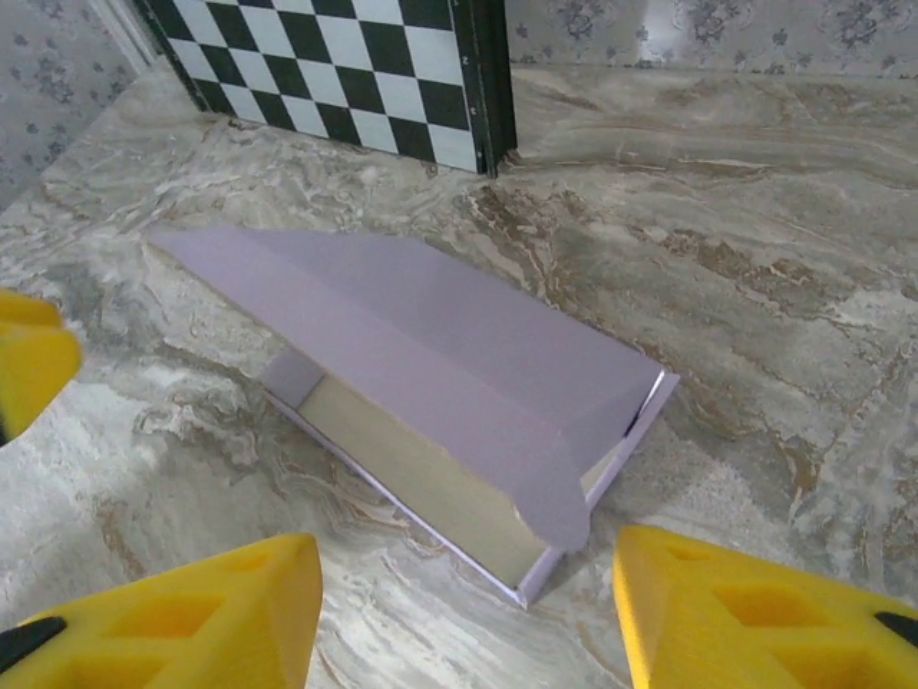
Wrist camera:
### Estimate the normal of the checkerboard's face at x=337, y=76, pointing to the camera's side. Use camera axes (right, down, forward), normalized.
x=-0.46, y=0.79, z=-0.41

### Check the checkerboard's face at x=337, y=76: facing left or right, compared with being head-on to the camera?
Left

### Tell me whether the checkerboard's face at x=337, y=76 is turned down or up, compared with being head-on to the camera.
Down

